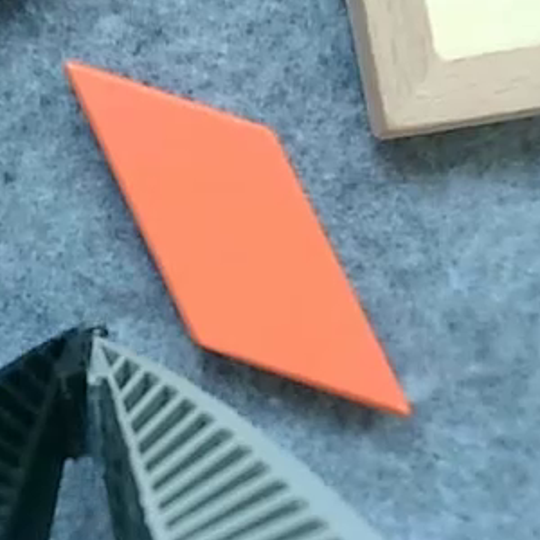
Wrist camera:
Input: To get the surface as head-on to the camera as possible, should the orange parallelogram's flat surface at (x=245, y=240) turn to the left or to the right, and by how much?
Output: Turn it to the left by 6°.
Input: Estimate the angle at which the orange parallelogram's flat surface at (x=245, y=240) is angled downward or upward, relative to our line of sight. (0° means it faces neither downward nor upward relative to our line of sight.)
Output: Upward by 2°.
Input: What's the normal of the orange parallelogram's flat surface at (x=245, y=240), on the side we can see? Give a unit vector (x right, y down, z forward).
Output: [0.13, 0.00, -0.99]
